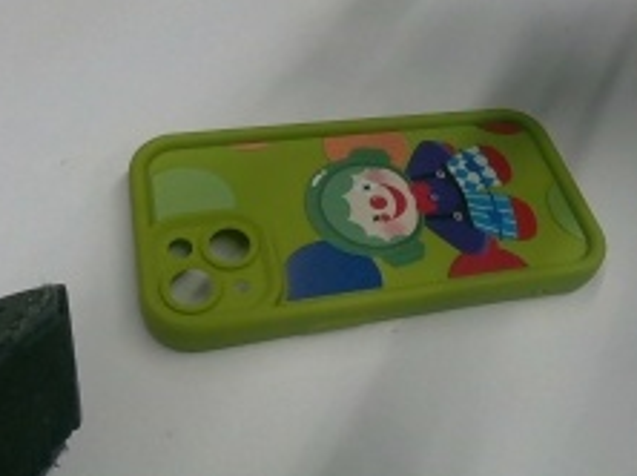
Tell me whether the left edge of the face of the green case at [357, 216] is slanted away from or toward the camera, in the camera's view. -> Toward
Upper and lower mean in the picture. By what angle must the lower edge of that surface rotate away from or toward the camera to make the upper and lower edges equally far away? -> Turn it away from the camera by 38°
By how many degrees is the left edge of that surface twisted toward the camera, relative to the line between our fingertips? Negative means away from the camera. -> 7
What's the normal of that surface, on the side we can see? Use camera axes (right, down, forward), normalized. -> x=0.12, y=-0.58, z=-0.81
